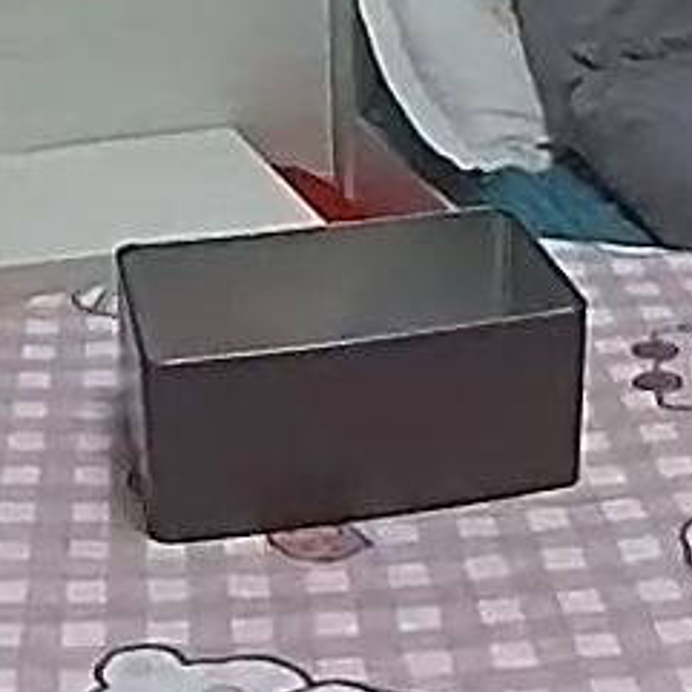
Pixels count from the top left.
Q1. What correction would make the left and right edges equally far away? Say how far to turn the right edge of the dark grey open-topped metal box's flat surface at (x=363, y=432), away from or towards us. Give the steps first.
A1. Normal (right, down, forward): x=0.19, y=0.43, z=-0.88
Result: turn it towards us by 13 deg

